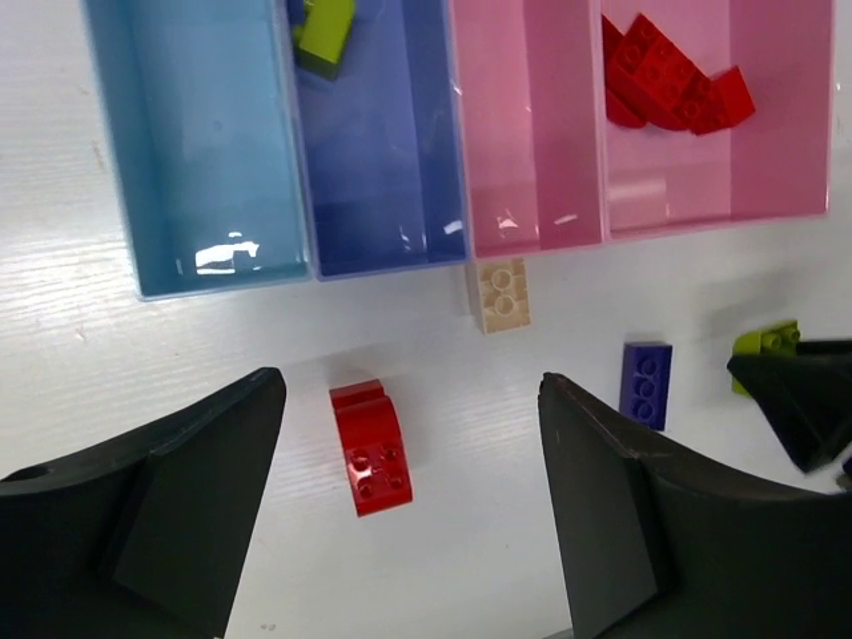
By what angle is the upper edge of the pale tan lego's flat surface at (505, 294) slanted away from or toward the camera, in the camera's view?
7 degrees toward
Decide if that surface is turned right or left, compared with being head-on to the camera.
right
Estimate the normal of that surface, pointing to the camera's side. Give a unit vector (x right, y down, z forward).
x=0.24, y=0.16, z=-0.96
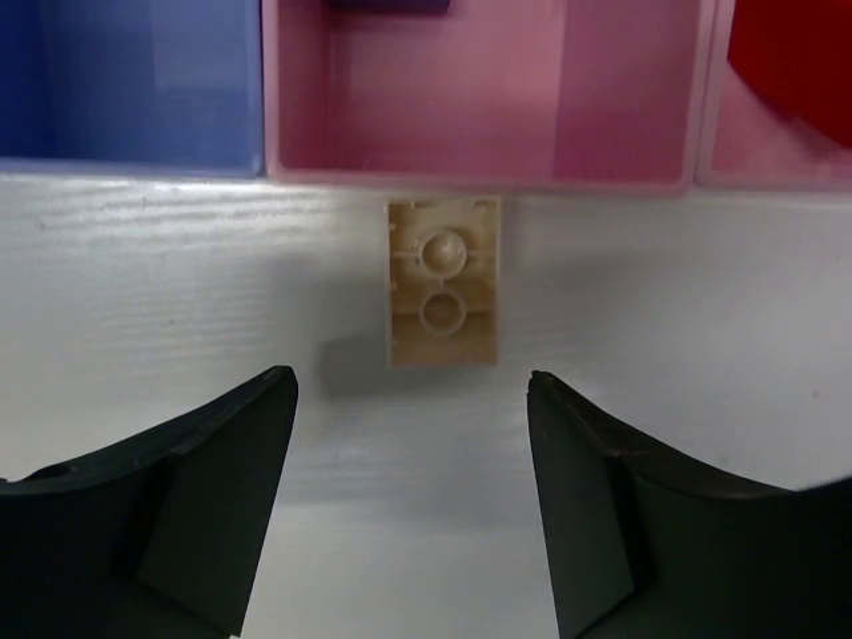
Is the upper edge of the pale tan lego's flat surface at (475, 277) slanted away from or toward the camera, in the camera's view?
toward
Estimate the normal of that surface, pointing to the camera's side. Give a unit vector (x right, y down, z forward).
x=0.05, y=0.23, z=-0.97
